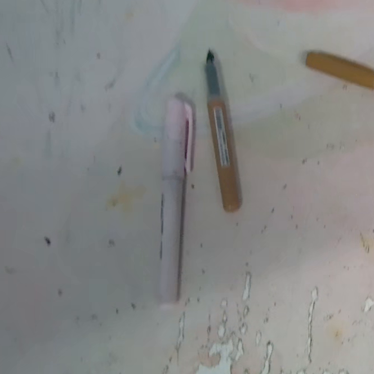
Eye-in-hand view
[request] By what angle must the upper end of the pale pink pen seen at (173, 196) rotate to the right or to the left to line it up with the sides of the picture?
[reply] Turn it to the left by 4°.
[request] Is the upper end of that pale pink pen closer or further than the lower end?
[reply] Further.
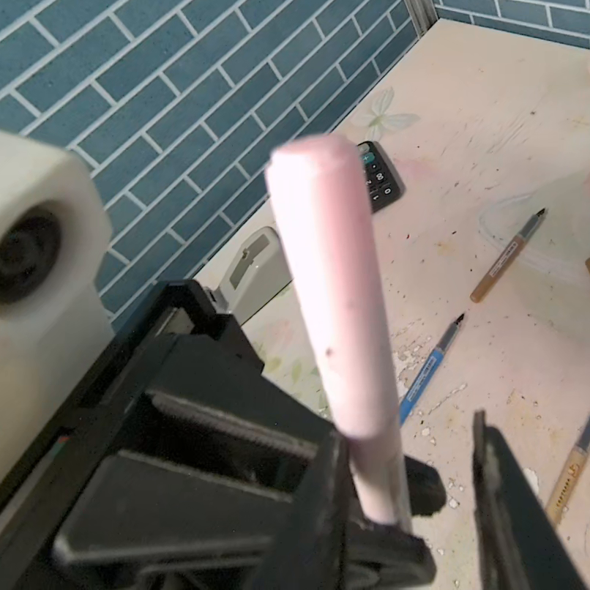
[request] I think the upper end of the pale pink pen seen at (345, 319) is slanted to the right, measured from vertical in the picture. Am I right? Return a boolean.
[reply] False
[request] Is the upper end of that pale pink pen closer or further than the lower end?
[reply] Closer.
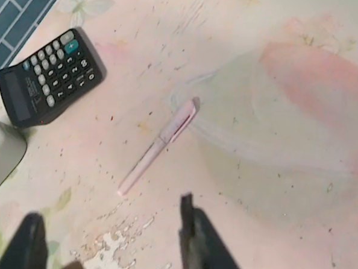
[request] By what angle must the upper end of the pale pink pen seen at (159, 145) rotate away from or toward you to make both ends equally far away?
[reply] 0°.
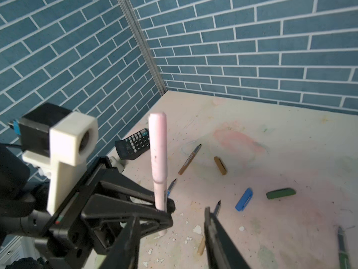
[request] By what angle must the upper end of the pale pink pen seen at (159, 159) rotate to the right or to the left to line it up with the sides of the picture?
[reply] Turn it to the right by 2°.
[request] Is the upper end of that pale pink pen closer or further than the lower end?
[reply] Closer.
